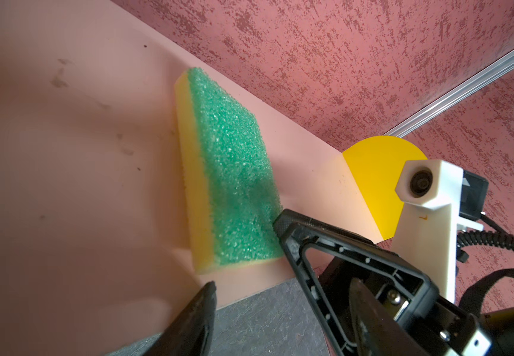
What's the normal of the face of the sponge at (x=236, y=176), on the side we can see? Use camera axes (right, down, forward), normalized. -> (0.75, -0.40, -0.53)
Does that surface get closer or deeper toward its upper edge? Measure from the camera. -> Deeper
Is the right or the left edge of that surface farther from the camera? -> The right edge
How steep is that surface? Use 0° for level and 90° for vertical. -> 11 degrees
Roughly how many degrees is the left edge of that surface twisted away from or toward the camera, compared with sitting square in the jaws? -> Toward the camera by 54 degrees
